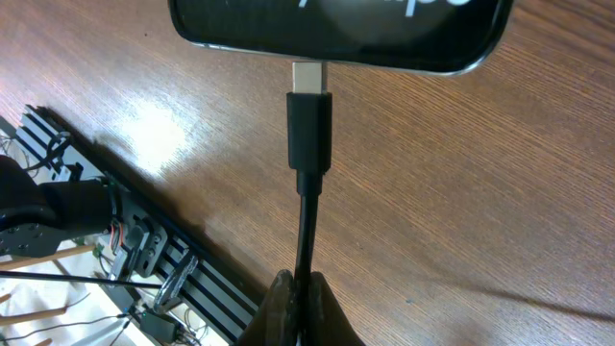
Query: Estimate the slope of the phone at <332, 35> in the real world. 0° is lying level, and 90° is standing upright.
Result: 2°
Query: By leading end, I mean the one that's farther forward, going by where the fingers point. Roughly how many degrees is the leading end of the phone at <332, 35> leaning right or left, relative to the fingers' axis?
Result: 69° left
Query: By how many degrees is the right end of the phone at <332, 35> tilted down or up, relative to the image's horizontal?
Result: 4° down
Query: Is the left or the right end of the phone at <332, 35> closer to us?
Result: right
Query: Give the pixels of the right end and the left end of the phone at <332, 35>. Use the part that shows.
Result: <500, 48> and <171, 25>
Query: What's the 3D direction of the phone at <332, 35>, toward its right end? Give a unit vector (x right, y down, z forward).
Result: [0.93, 0.20, -0.30]
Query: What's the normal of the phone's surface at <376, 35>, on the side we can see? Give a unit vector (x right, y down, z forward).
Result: [-0.36, 0.33, -0.87]
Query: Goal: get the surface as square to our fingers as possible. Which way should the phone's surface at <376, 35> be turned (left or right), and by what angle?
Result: turn it 21° right
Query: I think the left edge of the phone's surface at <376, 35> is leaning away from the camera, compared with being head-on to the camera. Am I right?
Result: yep
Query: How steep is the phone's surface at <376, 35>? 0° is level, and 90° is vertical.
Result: 17°
